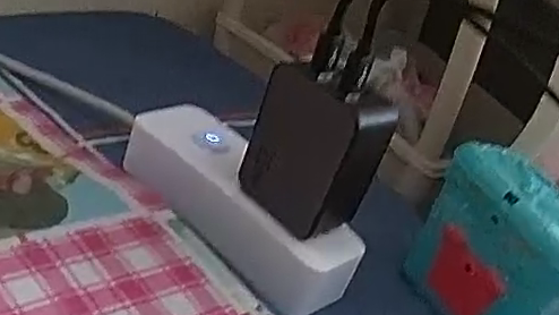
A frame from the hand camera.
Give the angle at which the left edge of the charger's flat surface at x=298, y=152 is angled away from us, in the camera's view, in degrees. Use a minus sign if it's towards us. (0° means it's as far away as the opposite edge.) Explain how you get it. Normal (right, down, forward): x=-0.53, y=0.20, z=-0.83
Result: 31
